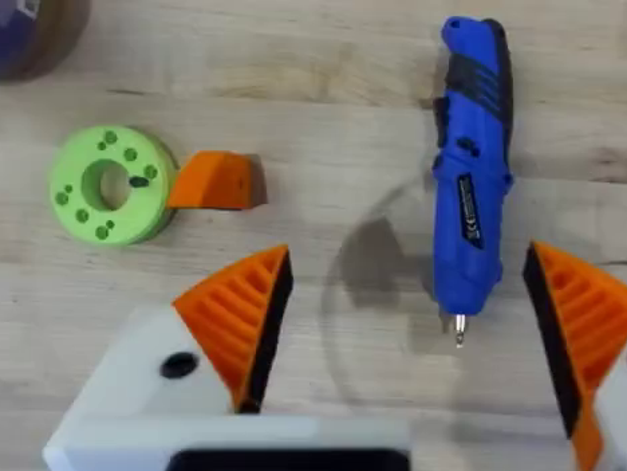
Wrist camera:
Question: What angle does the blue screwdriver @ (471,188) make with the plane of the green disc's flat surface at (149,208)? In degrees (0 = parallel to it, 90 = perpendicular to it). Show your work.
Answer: Ends: lower (458,346); upper (484,18)
Axis, upper to lower (right, down, forward): [-0.08, 1.00, 0.01]
Other normal: [-0.22, 0.04, -0.98]
Result: 2°

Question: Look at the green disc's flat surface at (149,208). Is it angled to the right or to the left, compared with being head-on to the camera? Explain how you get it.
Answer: Normal (right, down, forward): [-0.22, 0.04, -0.98]
Result: Left

